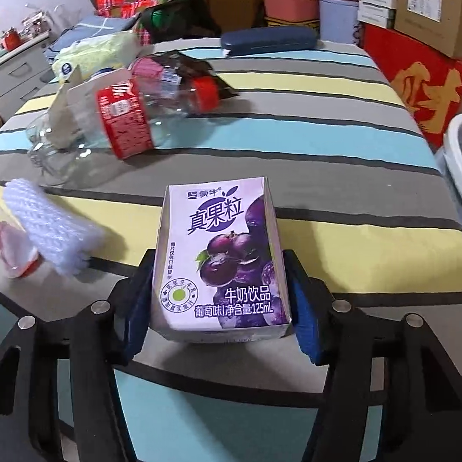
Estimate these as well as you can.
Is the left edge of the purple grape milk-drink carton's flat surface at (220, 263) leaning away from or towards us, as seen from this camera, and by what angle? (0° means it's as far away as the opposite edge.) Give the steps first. Normal (right, down, forward): x=-0.09, y=-0.53, z=-0.85
Result: away by 8 degrees
